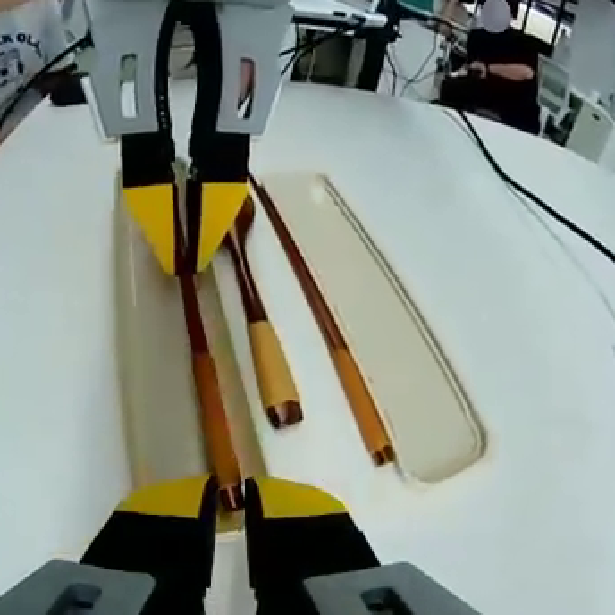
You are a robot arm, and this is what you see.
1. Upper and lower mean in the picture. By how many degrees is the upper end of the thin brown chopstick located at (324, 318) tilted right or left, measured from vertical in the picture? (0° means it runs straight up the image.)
Left by 25°.
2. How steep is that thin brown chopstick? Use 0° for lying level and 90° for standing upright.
1°.
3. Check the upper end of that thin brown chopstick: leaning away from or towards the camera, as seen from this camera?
Away from the camera.
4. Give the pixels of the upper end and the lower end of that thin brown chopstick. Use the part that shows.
(253, 176) and (385, 464)
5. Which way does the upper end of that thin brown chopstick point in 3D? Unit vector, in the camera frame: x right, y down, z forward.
(-0.34, -0.76, 0.55)
